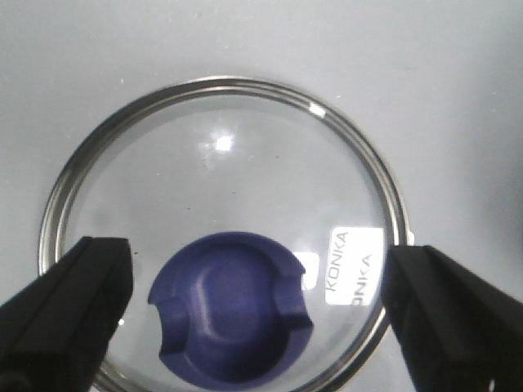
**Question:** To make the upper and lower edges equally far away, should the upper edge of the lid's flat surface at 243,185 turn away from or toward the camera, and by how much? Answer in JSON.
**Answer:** {"turn": "away", "degrees": 11}

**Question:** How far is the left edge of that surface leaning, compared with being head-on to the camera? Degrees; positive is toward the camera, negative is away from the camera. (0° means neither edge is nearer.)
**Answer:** 4

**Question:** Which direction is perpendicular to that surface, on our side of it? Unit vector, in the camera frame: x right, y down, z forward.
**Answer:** (0.11, 0.22, -0.97)

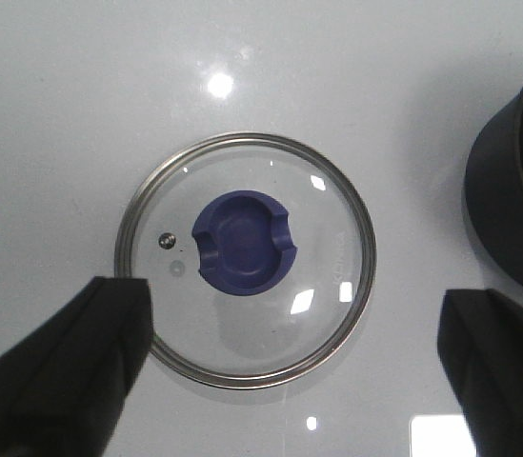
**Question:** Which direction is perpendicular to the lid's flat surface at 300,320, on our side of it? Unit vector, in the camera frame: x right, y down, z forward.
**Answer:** (-0.01, -0.19, -0.98)

